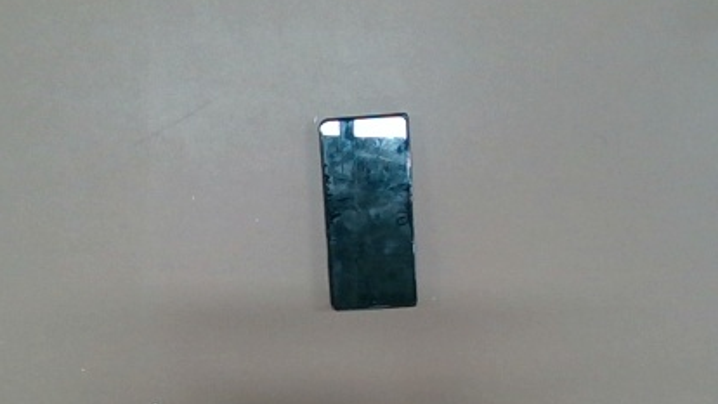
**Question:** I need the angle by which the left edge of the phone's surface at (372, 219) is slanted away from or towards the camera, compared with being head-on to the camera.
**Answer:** 5° towards the camera

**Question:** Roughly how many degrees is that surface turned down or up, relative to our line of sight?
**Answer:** 4° down

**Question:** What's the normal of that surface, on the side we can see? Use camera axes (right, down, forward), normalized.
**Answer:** [0.07, 0.04, -1.00]

